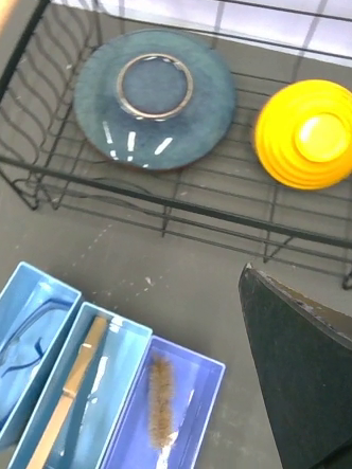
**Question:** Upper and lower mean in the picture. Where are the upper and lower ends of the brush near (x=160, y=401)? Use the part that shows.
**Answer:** (x=160, y=356) and (x=160, y=449)

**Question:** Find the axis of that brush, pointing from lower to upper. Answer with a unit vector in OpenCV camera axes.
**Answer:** x=-0.02, y=-0.79, z=0.61

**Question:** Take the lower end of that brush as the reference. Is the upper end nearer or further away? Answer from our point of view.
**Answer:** further away

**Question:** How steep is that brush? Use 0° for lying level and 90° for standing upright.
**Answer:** 18°

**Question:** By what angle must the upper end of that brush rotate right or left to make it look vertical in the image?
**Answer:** 0°

